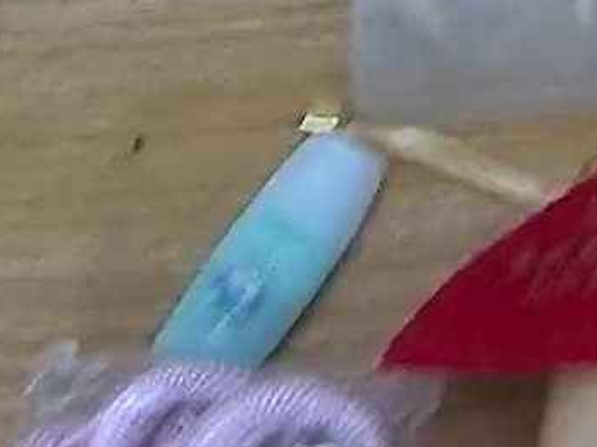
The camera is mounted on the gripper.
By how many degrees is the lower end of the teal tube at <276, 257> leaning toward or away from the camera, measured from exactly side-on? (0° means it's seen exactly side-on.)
Toward the camera by 23°

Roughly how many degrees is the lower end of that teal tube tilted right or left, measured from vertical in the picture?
Left by 33°

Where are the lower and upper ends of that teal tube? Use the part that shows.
<192, 380> and <357, 130>

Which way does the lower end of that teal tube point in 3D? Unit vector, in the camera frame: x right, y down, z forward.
[-0.48, 0.77, -0.42]

